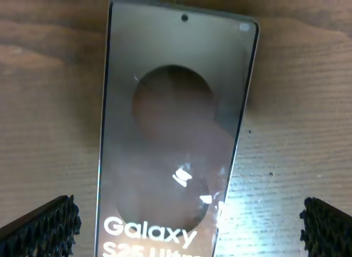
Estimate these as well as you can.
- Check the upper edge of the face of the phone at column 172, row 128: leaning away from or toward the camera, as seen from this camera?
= Toward.
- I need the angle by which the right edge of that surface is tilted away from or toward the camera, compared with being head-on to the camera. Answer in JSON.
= {"direction": "toward", "degrees": 3}
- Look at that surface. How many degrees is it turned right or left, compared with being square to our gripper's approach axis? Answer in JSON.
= {"direction": "right", "degrees": 2}
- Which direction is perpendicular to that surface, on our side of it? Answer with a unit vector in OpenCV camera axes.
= [-0.04, 0.24, -0.97]
